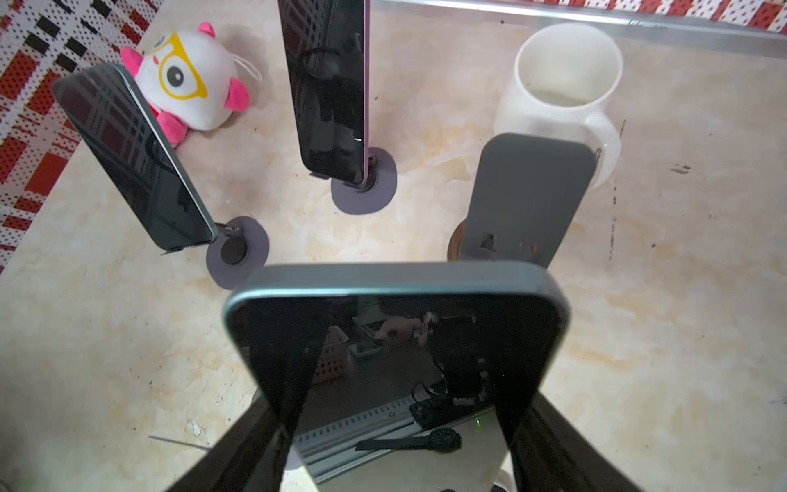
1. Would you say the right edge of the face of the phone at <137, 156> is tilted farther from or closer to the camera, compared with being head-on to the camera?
Closer to the camera.
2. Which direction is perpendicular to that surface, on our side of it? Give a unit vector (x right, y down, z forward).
(-0.12, 0.51, -0.85)
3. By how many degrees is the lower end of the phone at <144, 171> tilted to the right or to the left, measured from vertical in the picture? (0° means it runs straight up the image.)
To the right by 32 deg.
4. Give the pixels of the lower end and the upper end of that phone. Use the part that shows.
<194, 250> and <78, 67>
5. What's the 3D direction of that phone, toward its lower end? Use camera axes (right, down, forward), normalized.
(0.24, 0.85, 0.47)
